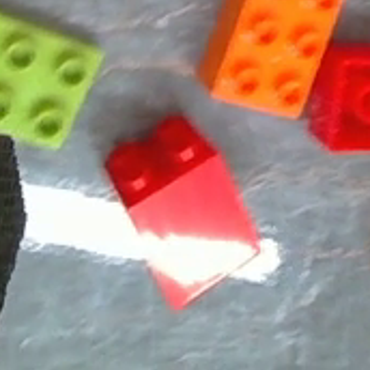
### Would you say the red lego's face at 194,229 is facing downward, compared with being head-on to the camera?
Yes.

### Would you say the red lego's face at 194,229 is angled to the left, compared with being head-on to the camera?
No.

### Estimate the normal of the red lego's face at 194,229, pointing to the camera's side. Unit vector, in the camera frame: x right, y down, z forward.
x=0.30, y=0.41, z=-0.86

